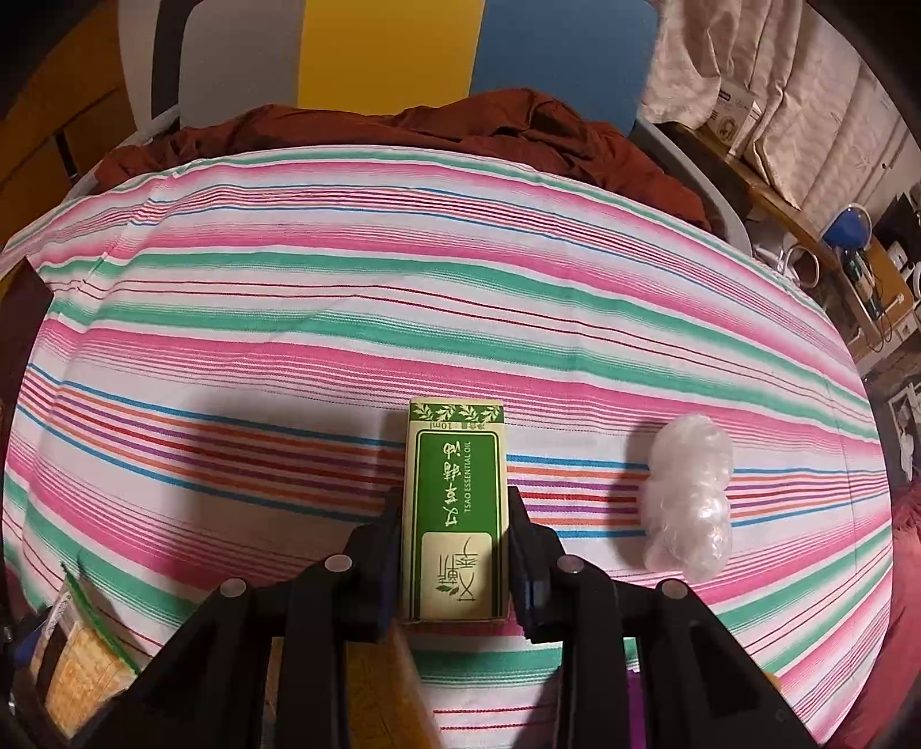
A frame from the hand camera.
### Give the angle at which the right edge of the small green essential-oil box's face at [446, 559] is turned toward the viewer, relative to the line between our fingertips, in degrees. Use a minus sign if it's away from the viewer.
-1

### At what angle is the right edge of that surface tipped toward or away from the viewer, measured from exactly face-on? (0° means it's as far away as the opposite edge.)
0 degrees

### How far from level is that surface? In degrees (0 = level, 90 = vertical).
7 degrees

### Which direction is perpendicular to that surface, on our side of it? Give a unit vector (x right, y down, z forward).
(0.04, -0.47, -0.88)

